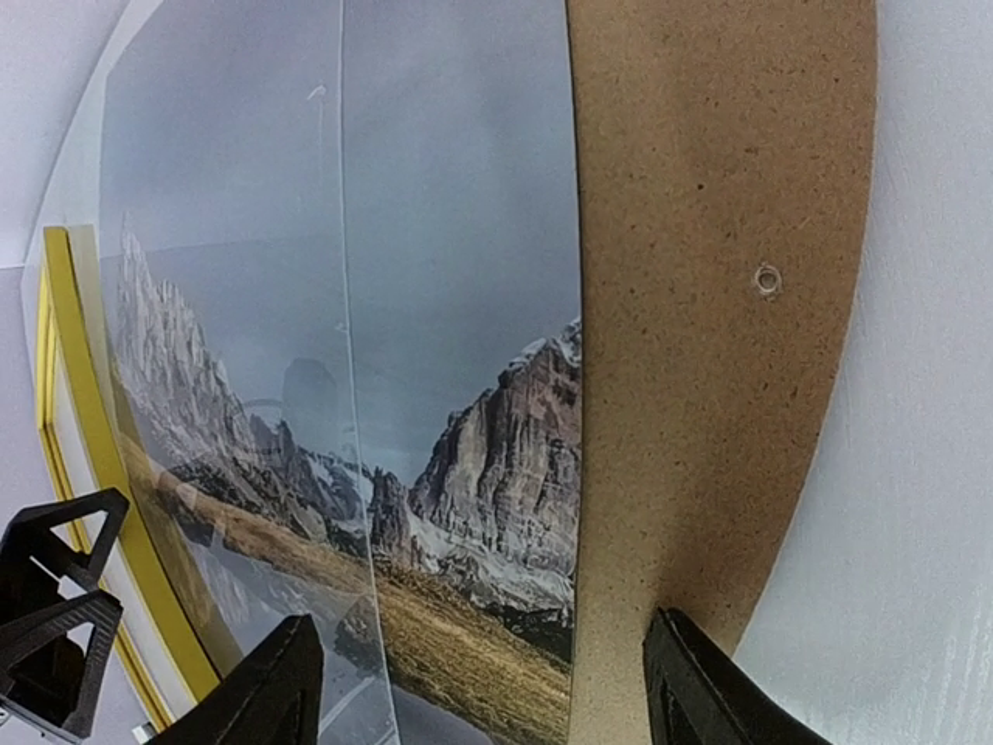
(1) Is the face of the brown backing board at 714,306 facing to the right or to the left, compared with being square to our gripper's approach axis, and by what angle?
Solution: left by 35°
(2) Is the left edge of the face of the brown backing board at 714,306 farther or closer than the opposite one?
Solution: farther
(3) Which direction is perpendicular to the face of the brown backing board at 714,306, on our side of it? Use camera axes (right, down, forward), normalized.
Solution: [-0.54, 0.16, -0.83]
